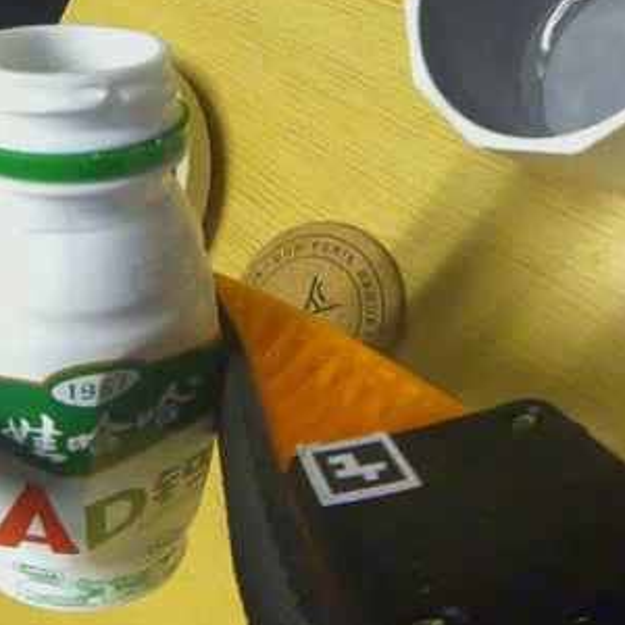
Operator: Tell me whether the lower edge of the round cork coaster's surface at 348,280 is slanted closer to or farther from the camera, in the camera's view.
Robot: Closer.
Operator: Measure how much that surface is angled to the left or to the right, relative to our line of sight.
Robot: 34° left.
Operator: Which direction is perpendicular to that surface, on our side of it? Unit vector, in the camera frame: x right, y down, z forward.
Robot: x=-0.58, y=-0.16, z=-0.80
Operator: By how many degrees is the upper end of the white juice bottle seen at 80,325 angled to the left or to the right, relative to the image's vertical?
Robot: 6° left.
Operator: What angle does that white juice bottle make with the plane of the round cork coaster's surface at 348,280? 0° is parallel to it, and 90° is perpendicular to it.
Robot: 32°.
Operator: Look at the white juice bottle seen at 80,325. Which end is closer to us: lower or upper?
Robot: Upper.
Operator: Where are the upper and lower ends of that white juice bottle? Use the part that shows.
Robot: 53,24 and 111,611
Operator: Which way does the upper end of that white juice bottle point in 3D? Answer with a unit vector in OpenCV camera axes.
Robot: x=0.02, y=-0.86, z=-0.50
